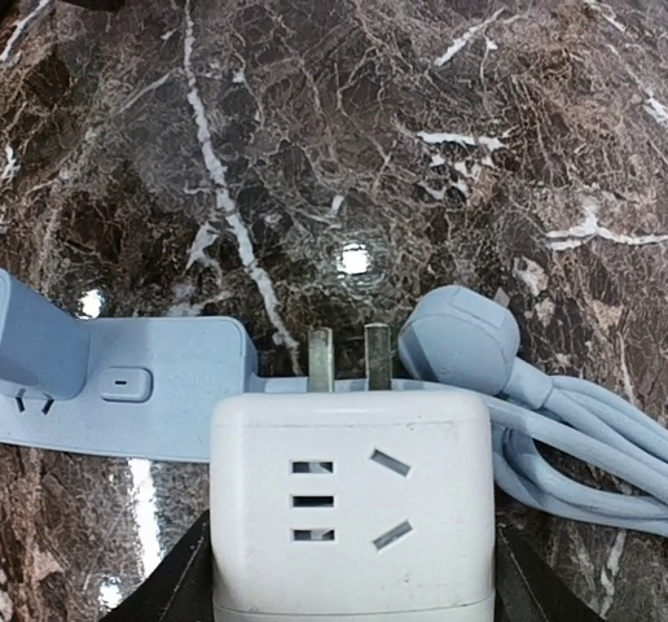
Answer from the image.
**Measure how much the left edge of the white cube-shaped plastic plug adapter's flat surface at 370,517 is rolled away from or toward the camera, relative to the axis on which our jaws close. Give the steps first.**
Normal (right, down, forward): [-0.01, -0.30, -0.95]
Line between the fingertips: [1.00, -0.01, -0.06]
Result: toward by 3°

